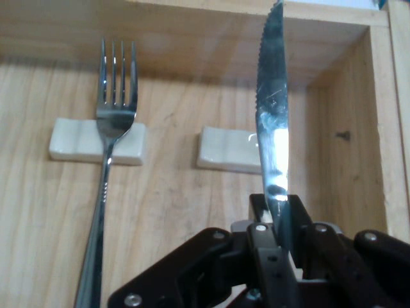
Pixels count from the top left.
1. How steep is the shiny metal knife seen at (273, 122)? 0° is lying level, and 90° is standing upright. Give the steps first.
Ends: lower (277, 236); upper (269, 1)
Axis, upper to lower (right, down, forward): x=0.01, y=0.99, z=-0.15
Up: x=0.05, y=-0.37, z=-0.93
Result: 13°
